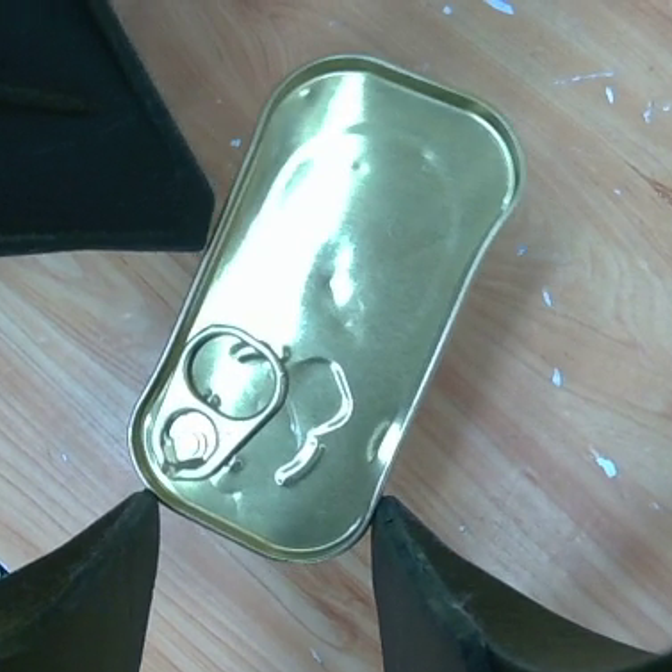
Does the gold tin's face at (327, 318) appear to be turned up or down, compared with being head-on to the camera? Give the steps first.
Normal (right, down, forward): [-0.06, -0.14, -0.99]
Result: Up

